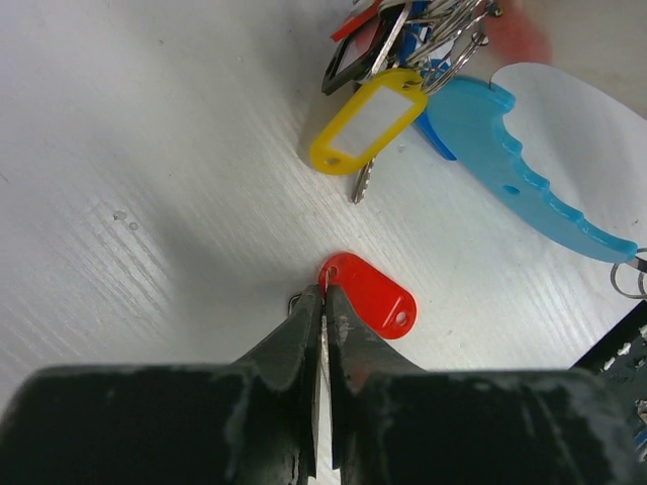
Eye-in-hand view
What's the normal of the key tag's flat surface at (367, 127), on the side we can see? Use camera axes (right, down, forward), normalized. [0.00, 0.88, -0.48]
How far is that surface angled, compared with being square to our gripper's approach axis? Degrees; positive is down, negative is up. 11
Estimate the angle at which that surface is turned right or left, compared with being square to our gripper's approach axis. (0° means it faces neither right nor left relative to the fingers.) 0°.
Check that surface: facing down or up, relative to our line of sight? Down.
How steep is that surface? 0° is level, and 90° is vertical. 53°.
